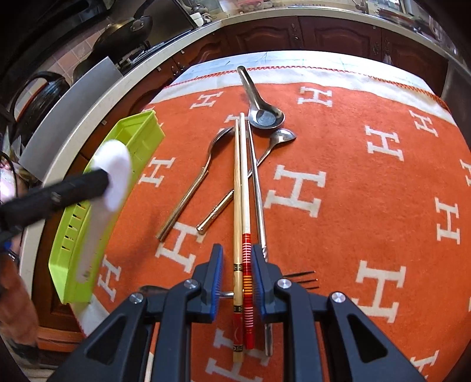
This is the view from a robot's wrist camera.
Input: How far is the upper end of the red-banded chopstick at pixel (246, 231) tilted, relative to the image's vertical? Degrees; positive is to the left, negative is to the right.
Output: 2
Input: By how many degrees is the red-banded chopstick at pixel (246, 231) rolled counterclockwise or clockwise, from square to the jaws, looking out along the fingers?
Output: 0°
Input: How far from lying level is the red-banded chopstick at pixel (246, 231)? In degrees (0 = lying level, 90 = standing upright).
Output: 0°
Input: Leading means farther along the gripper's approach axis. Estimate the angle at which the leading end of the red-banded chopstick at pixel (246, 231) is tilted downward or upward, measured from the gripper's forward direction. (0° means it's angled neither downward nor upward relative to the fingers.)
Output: 47° up
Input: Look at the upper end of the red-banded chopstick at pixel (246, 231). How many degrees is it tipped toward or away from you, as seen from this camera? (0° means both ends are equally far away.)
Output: 30° away
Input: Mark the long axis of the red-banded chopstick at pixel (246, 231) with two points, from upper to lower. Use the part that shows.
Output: (241, 112) and (247, 349)
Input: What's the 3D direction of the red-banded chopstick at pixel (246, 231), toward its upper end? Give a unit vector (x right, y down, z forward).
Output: (0.00, -0.85, 0.52)
